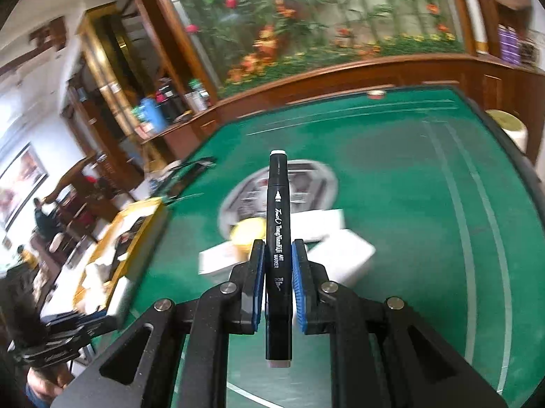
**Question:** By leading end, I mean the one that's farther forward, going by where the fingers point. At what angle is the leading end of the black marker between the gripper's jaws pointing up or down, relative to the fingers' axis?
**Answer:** 37 degrees up

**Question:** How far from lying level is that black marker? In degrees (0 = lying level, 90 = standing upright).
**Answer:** 13 degrees

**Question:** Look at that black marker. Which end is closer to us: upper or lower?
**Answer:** Lower

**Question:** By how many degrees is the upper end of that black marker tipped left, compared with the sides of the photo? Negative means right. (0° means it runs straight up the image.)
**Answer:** 1

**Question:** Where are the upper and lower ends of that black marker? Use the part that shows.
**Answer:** [278, 150] and [280, 367]

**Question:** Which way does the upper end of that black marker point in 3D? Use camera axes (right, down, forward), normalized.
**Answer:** x=0.01, y=-0.83, z=0.56

